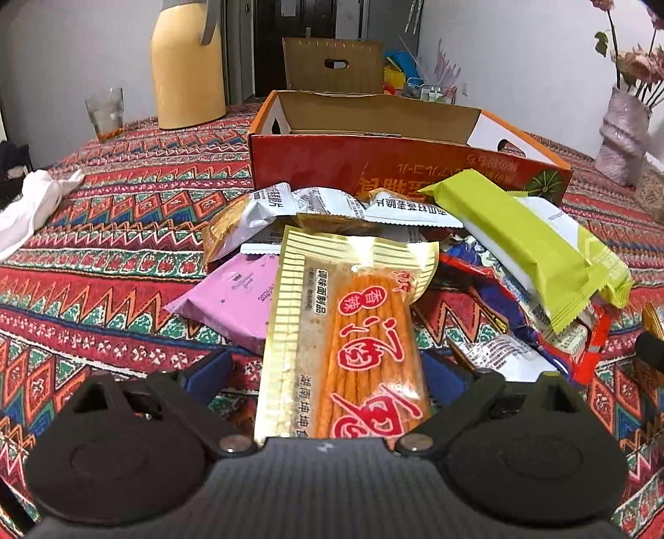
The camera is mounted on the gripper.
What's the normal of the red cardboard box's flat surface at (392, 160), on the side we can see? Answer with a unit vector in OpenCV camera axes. (0.07, 0.70, -0.71)
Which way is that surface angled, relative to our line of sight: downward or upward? Down
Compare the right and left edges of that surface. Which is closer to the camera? Left
